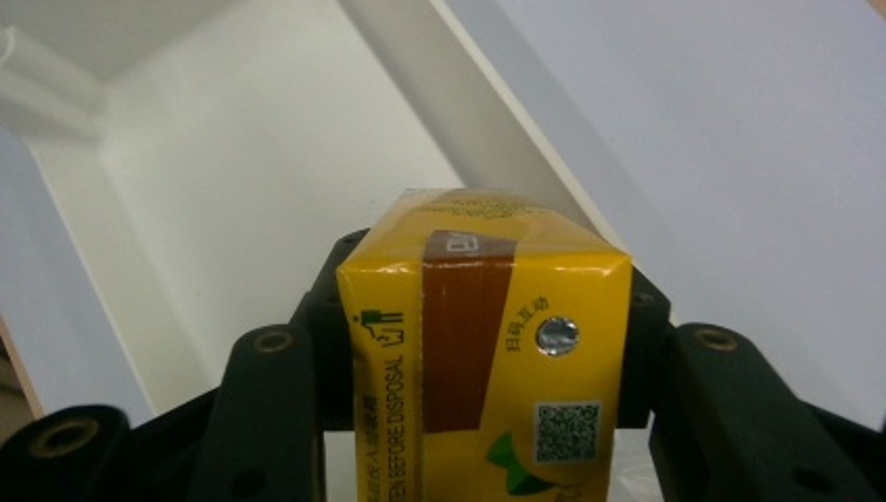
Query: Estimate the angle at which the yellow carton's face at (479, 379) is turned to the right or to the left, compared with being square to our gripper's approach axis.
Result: 1° to the left
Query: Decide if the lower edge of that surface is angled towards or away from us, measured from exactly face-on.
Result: away from us
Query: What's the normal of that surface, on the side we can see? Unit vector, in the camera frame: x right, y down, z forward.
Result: [-0.01, 0.19, -0.98]
